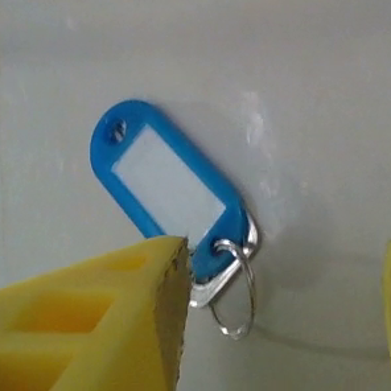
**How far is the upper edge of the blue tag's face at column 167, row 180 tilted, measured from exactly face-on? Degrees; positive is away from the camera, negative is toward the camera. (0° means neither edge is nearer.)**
5

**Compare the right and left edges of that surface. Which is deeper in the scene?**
the left edge

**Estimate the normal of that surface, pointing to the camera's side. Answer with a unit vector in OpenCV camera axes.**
x=-0.55, y=-0.04, z=-0.84

